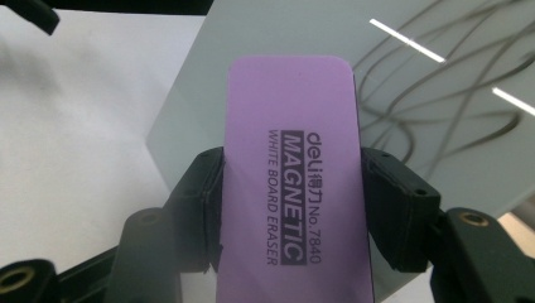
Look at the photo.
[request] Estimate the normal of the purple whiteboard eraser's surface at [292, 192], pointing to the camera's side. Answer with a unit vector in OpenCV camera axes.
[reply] (-0.02, -0.27, -0.96)
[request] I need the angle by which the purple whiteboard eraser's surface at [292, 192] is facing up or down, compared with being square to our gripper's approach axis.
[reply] Up by 33°
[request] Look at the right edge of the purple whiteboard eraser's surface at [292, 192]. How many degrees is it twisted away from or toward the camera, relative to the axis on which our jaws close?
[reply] Toward the camera by 2°
